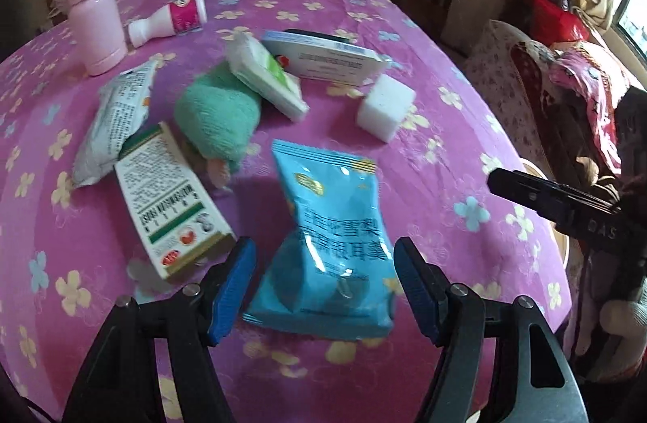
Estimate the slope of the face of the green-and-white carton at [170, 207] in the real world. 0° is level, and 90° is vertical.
0 degrees
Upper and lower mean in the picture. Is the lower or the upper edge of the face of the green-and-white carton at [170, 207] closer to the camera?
Lower
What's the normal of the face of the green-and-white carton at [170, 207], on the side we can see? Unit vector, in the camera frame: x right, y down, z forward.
(0.18, -0.37, -0.91)
